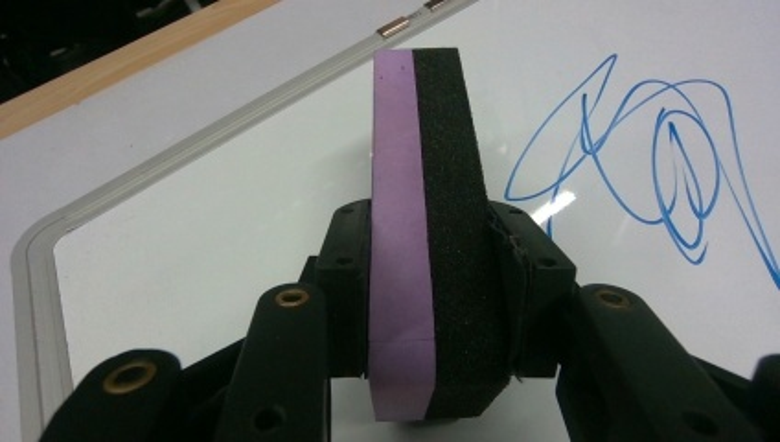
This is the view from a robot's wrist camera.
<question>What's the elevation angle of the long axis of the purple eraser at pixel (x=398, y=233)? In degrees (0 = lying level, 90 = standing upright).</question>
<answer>4°.</answer>
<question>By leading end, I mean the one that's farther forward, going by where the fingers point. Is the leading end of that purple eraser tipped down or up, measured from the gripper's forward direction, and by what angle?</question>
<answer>Up by 43°.</answer>
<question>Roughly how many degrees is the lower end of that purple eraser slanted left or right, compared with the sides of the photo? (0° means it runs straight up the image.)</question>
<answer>Right by 2°.</answer>
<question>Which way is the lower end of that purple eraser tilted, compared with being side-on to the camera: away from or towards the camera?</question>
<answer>Towards.</answer>
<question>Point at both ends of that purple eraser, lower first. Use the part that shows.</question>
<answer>(x=403, y=420) and (x=393, y=50)</answer>
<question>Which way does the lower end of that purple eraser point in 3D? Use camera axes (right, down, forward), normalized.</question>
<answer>(0.01, 0.87, -0.49)</answer>
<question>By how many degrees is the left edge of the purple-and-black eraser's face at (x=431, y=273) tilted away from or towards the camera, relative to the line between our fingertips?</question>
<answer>Towards by 1°.</answer>
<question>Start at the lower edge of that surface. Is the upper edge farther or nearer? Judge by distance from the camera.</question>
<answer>Farther.</answer>
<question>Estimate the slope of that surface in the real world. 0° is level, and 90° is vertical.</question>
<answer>11°.</answer>
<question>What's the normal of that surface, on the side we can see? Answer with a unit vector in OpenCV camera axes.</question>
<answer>(0.01, -0.50, -0.86)</answer>
